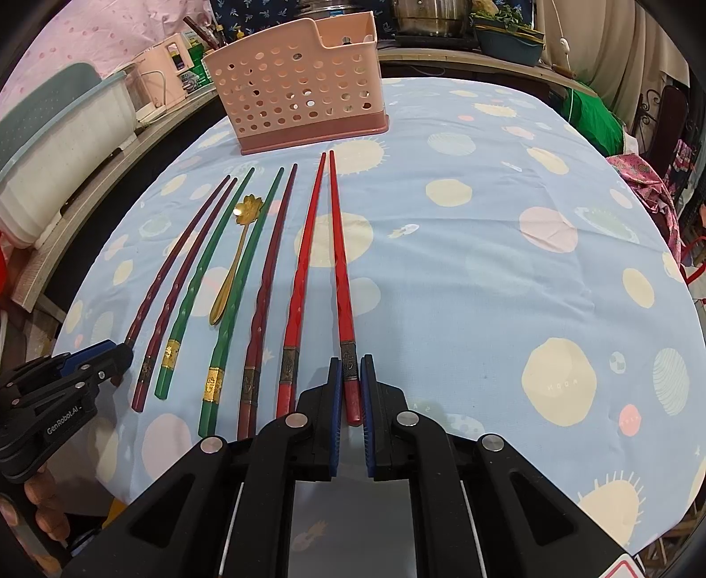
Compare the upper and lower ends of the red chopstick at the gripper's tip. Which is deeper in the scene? the upper end
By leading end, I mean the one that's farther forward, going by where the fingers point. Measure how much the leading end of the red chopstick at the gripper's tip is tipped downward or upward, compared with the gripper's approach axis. 41° upward
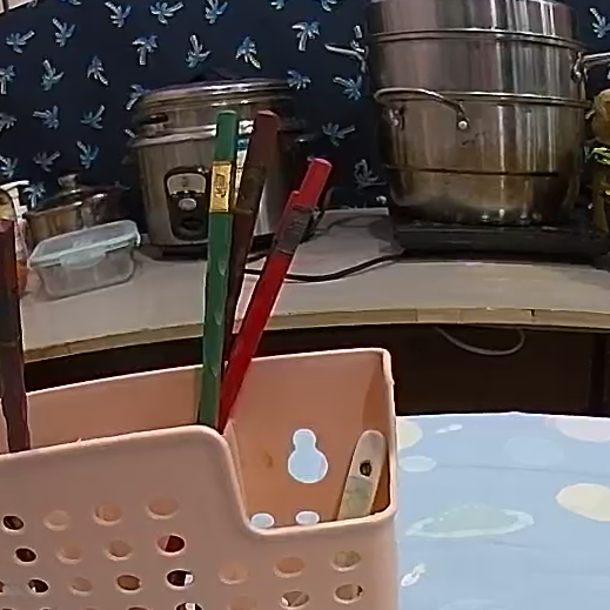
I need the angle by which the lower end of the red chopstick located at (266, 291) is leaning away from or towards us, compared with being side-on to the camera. 5° towards us
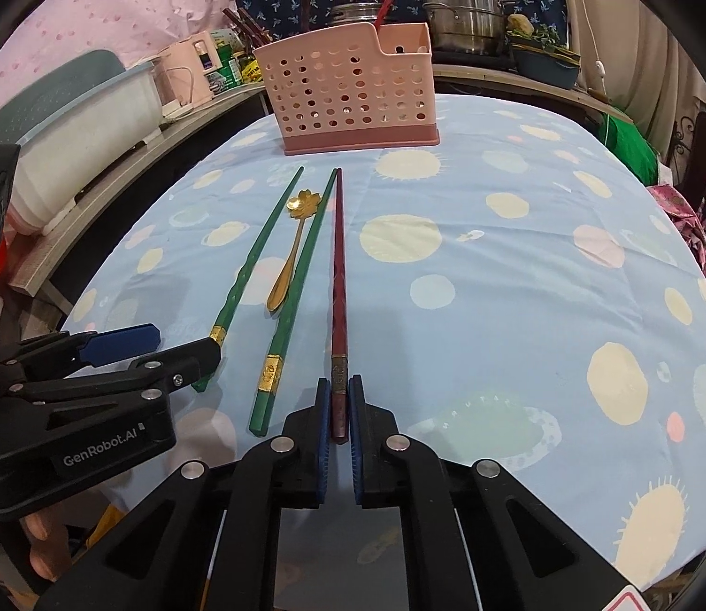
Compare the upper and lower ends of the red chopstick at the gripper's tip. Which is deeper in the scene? the upper end
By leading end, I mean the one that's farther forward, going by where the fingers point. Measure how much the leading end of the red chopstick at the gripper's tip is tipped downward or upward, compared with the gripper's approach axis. 38° upward
